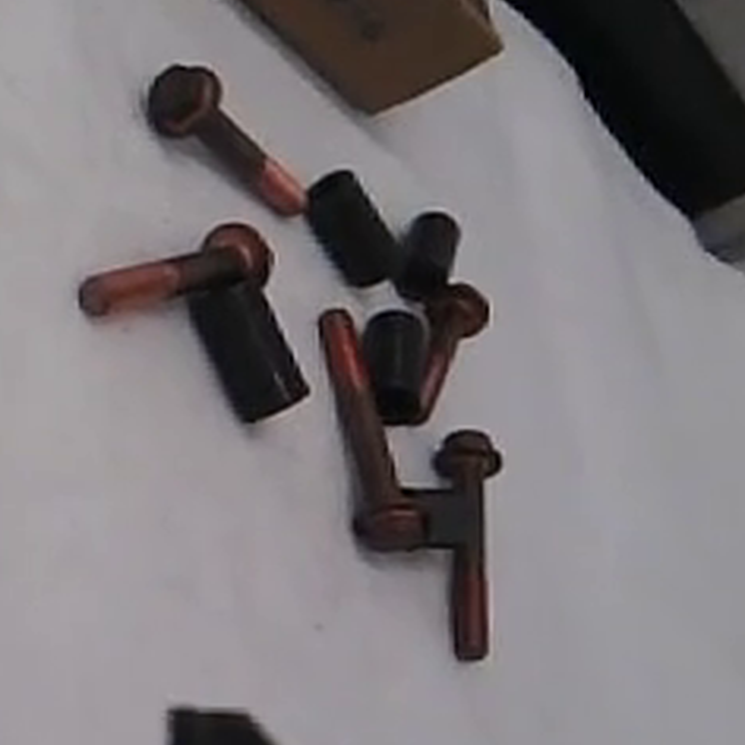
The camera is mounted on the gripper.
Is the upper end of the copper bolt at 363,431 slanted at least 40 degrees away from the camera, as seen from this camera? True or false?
false
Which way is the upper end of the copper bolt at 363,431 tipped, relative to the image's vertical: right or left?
left
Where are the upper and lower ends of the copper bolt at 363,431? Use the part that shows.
330,310 and 396,554
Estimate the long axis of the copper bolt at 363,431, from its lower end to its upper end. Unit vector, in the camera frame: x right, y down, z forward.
[-0.22, -0.81, 0.54]
